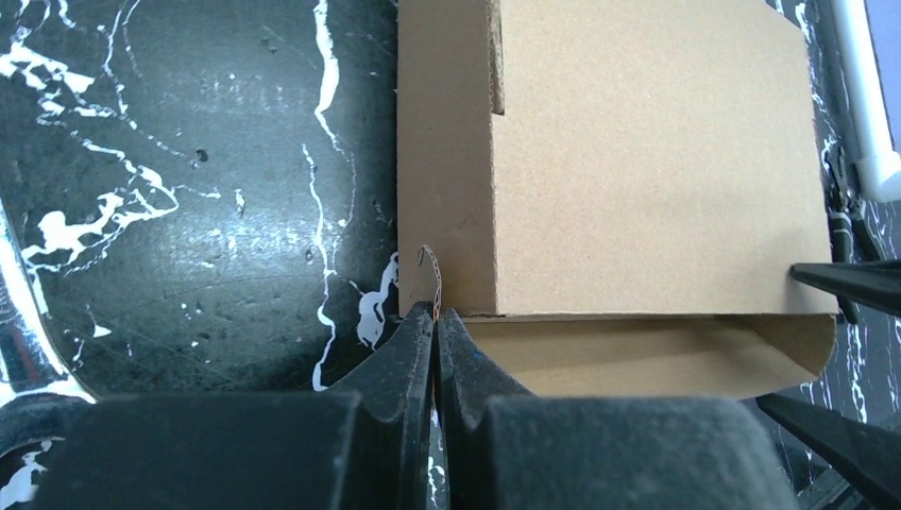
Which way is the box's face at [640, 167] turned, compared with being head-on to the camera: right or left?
right
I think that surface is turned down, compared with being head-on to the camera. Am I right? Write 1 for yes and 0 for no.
0
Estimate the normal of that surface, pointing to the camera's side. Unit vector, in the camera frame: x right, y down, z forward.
x=0.54, y=-0.11, z=-0.83
